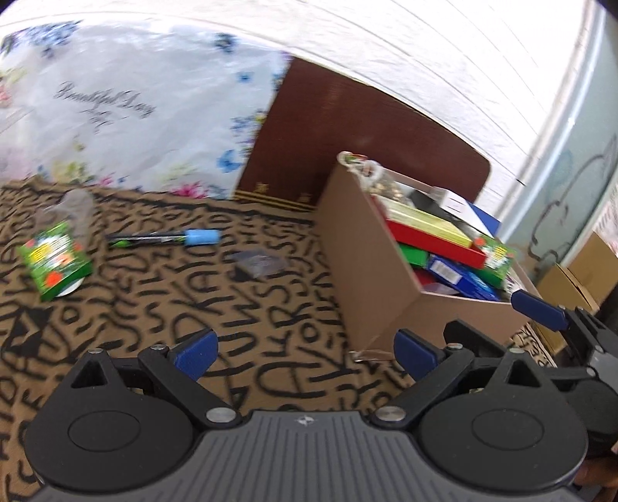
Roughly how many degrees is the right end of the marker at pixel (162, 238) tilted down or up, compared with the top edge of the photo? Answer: Up by 3°.
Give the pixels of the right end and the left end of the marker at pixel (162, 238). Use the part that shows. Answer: (219, 236) and (106, 241)
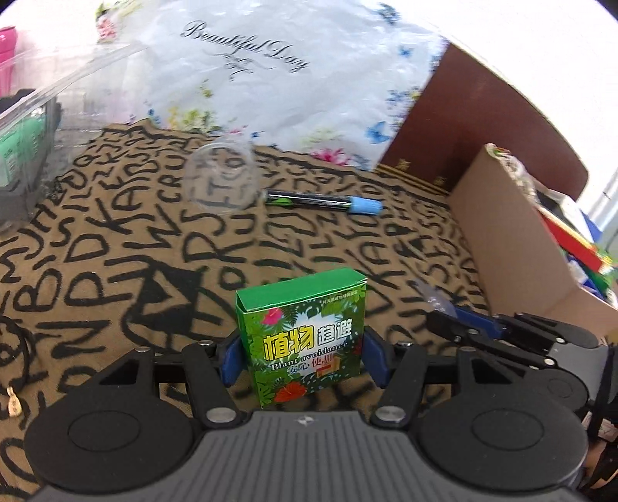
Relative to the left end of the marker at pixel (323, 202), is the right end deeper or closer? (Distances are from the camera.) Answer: Deeper.
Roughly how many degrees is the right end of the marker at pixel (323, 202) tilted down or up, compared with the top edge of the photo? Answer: Down by 5°.
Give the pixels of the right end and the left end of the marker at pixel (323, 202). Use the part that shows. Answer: (382, 208) and (263, 197)
